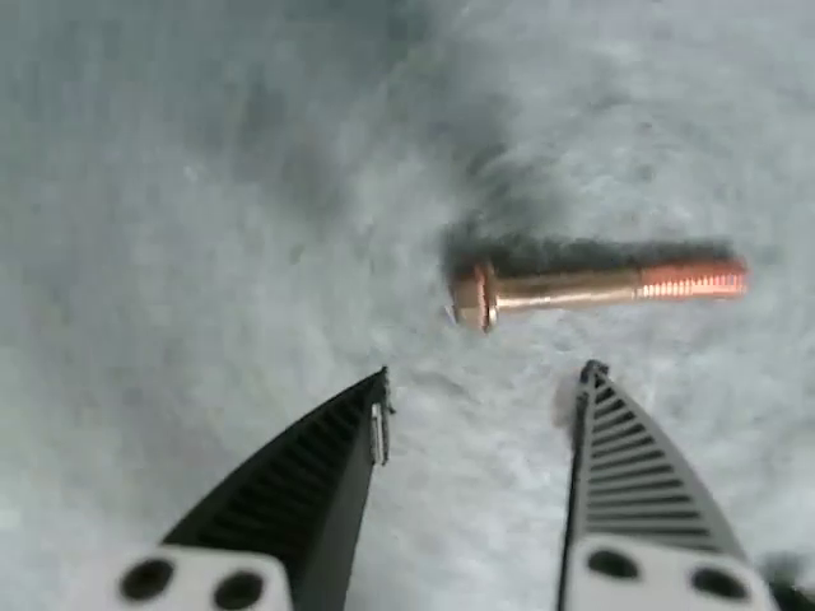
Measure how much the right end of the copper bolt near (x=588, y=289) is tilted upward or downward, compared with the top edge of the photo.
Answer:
upward by 5°
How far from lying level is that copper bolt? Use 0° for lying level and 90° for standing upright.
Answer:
6°
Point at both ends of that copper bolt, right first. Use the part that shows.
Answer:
(x=746, y=276) and (x=452, y=299)
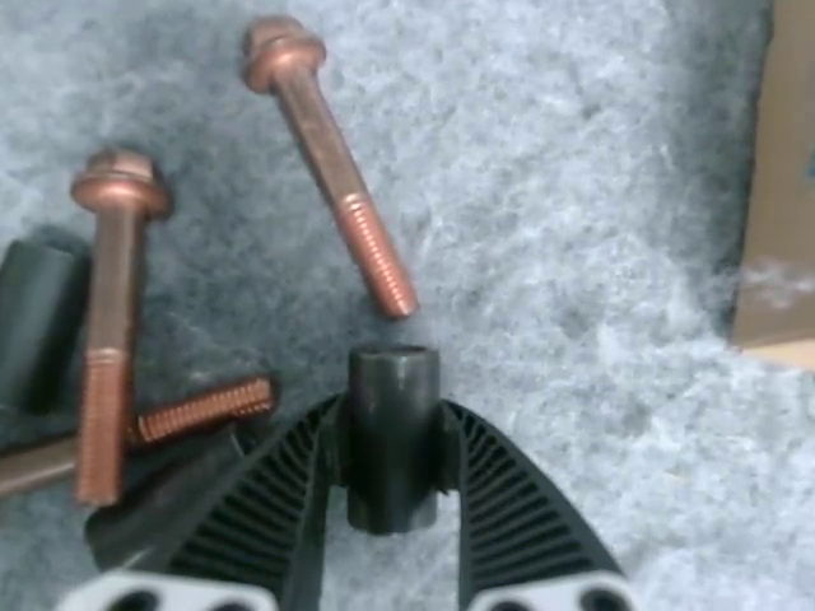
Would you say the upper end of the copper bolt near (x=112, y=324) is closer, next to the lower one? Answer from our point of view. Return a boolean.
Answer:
false
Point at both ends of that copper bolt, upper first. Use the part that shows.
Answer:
(x=125, y=151) and (x=100, y=504)
